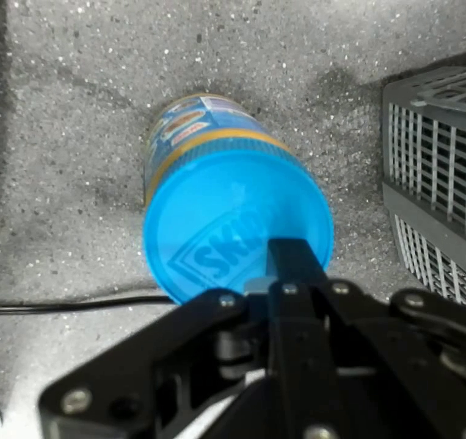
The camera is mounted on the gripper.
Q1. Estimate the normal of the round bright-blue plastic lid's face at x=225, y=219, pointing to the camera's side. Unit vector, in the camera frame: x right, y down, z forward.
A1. x=0.10, y=0.33, z=-0.94

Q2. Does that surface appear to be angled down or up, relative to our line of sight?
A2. down

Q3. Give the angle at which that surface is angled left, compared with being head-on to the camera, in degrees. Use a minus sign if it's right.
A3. -5

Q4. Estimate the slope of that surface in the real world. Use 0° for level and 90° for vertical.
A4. 8°

